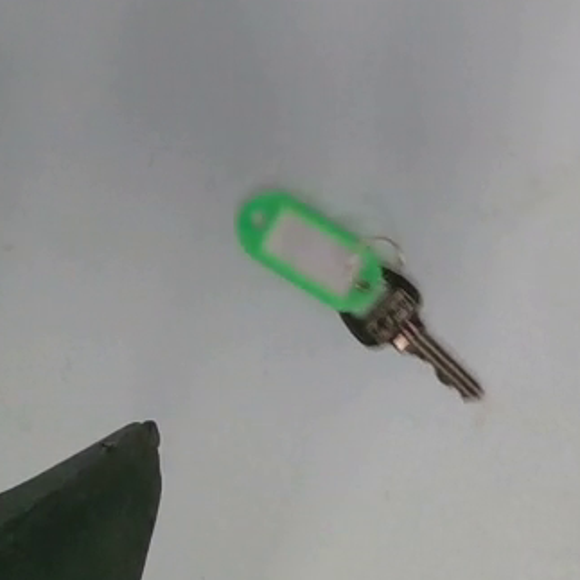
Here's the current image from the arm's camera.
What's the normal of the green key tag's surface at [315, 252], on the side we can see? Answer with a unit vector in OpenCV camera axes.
[-0.22, 0.09, -0.97]
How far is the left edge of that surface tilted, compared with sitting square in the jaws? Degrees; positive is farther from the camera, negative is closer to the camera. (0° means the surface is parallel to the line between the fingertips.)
5
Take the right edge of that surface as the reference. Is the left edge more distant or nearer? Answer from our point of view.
more distant
